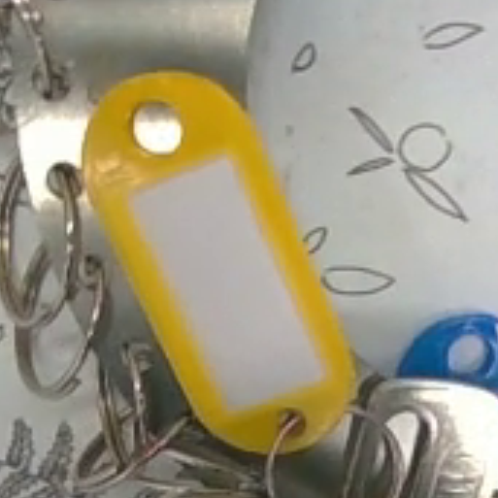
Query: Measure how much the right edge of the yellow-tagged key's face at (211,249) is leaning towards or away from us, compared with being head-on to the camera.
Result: Towards us by 9 deg.
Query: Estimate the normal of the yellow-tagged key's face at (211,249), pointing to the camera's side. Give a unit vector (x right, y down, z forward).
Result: [-0.13, 0.01, -0.99]
